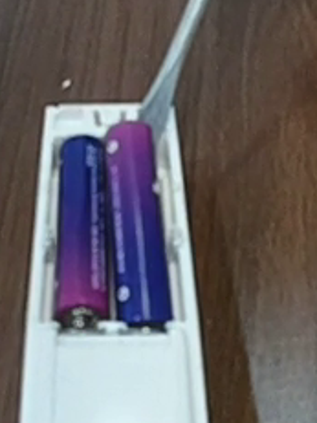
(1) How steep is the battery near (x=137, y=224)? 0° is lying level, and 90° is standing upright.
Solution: 3 degrees
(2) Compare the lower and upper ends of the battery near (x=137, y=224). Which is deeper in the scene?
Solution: the upper end
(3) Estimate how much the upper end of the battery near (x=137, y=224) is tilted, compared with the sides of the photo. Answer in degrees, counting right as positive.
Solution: -5
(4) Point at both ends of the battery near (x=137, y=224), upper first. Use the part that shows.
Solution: (x=127, y=121) and (x=146, y=327)
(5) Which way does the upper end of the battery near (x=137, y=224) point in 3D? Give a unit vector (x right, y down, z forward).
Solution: (-0.09, -0.80, 0.60)
